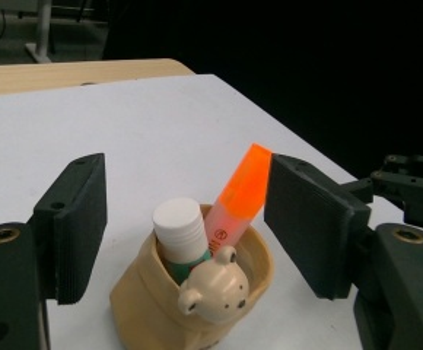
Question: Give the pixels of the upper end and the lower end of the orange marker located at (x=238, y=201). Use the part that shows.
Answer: (x=267, y=149) and (x=210, y=253)

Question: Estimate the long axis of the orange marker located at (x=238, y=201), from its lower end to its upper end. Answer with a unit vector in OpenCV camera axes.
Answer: [0.39, -0.83, -0.40]

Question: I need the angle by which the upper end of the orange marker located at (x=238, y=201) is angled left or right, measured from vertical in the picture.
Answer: 29° right

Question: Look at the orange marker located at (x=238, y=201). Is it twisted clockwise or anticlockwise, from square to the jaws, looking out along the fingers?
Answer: Clockwise

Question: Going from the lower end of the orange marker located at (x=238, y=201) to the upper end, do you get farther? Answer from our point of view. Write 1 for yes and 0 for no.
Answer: 0

